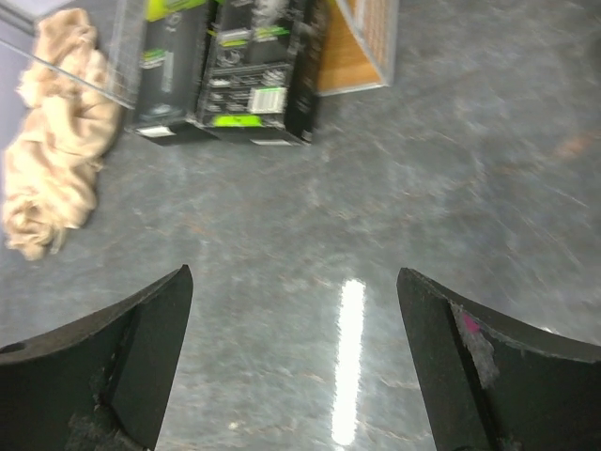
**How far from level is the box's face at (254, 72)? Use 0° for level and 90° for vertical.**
1°.

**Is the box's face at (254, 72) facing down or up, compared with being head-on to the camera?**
Up.

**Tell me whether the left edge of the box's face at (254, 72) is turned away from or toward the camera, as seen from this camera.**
Away from the camera.

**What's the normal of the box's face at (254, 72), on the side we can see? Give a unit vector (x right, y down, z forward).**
(-0.48, -0.12, -0.87)

